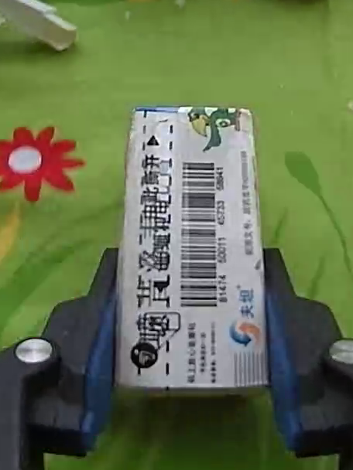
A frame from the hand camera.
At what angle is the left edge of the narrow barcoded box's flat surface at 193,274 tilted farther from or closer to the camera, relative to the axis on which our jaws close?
Farther by 1 deg
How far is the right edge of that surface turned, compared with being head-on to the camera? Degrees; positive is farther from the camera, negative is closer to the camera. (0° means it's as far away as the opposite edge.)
0
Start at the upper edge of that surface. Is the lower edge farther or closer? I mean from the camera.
Closer
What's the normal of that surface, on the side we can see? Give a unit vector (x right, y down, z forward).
[-0.04, -0.34, -0.94]
